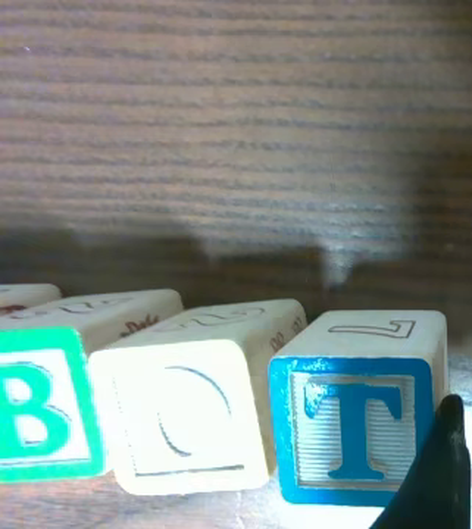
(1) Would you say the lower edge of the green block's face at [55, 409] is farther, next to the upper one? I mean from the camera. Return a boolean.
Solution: true
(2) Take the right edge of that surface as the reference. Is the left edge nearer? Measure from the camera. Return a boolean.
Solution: false
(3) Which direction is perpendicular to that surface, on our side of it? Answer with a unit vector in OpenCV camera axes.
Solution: [-0.46, 0.17, -0.87]
